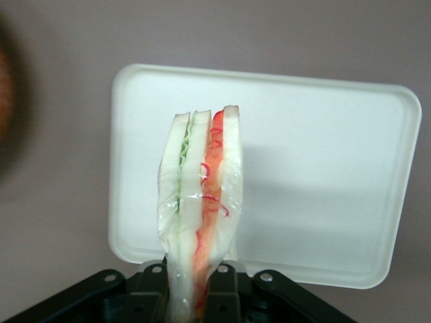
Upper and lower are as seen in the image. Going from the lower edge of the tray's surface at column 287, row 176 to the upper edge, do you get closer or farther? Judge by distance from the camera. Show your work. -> Normal (right, down, forward): [-0.07, 0.13, -0.99]
Result: closer
